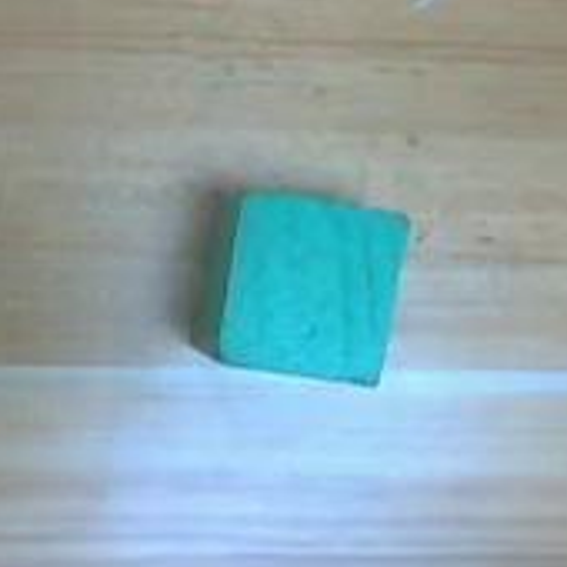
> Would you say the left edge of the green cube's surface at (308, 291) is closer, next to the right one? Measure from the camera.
yes
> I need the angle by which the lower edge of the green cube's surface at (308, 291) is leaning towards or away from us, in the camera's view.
away by 2 degrees
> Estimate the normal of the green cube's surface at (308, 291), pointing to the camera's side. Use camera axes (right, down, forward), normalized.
x=0.21, y=0.02, z=-0.98
